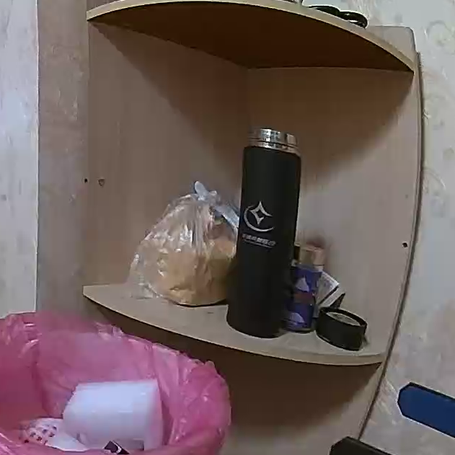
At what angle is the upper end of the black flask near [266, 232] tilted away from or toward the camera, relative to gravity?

1° toward

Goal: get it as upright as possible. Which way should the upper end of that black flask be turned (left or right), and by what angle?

Turn it 1° right

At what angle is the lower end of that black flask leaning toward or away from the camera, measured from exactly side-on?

6° away

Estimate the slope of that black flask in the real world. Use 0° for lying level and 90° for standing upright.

88°

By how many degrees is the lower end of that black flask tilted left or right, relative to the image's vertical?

6° left

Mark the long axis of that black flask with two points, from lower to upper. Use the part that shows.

[251, 334] and [271, 129]

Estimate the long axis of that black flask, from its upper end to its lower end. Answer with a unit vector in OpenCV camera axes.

[-0.12, 0.99, 0.11]

